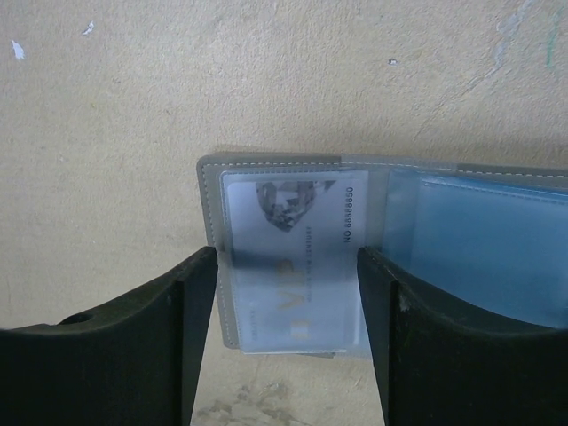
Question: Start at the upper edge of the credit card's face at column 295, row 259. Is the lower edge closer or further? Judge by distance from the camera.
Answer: further

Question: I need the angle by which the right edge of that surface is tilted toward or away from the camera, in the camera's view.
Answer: toward by 5°

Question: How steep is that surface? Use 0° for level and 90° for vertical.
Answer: 7°

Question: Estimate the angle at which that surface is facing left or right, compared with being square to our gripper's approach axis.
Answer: left by 5°

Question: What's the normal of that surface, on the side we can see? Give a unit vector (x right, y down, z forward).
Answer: (-0.10, 0.38, -0.92)

